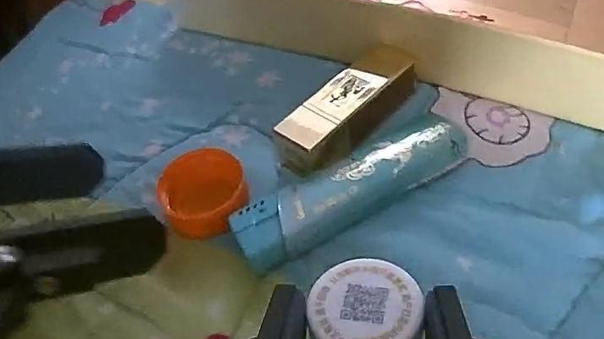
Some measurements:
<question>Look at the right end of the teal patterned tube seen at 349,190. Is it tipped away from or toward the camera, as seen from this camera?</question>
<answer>Away.</answer>
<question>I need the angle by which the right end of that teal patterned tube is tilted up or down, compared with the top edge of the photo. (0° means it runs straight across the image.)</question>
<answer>29 deg up.</answer>
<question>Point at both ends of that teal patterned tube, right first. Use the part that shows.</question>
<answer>460,128 and 238,252</answer>
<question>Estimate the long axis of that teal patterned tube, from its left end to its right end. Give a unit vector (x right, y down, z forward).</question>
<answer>[0.86, -0.46, 0.23]</answer>
